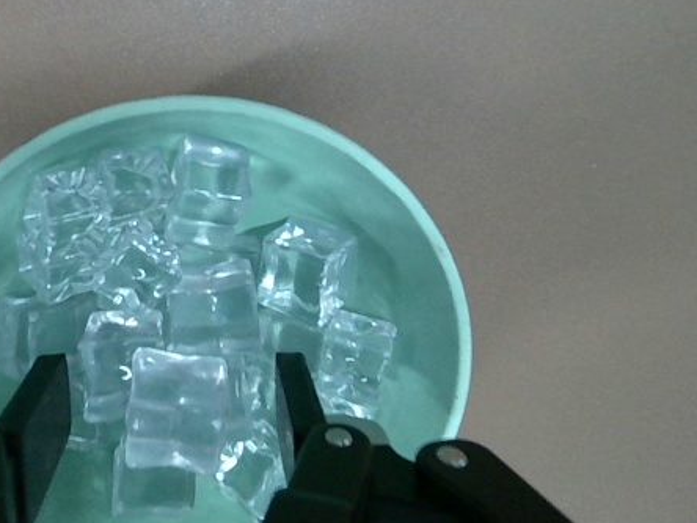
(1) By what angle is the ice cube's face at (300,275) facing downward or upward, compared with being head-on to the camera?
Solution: down by 17 deg
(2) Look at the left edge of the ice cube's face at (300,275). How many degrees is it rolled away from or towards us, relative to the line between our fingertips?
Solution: away by 11 deg
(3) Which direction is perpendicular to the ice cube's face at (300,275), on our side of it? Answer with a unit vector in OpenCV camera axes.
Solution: x=0.04, y=0.26, z=-0.96
